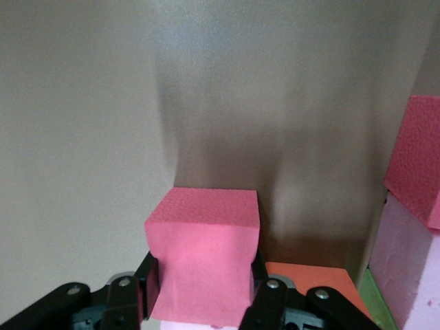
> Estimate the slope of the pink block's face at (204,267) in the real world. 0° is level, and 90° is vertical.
5°
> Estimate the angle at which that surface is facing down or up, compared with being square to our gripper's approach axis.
8° down
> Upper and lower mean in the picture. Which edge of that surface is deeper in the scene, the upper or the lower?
lower
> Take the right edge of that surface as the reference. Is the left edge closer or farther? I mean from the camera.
farther
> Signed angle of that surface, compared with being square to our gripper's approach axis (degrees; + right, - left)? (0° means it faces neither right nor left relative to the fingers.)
-4
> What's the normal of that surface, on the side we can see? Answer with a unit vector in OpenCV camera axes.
(-0.07, 0.21, -0.98)
